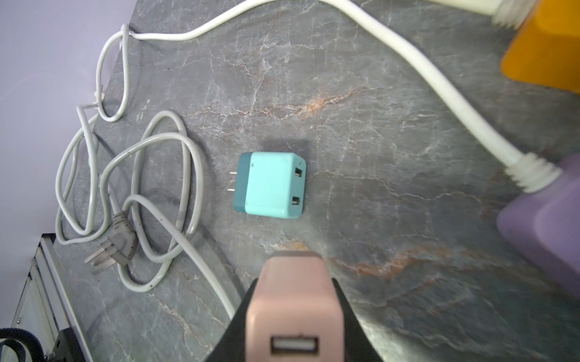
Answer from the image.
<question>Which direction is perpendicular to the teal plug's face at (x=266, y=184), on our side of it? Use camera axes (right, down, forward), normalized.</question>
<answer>[-0.42, -0.14, -0.90]</answer>
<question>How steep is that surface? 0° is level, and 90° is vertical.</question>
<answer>4 degrees</answer>
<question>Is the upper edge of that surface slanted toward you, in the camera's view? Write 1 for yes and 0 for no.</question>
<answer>0</answer>
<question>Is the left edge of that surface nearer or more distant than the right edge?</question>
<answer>more distant</answer>
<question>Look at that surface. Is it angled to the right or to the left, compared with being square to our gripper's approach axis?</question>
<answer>to the left</answer>
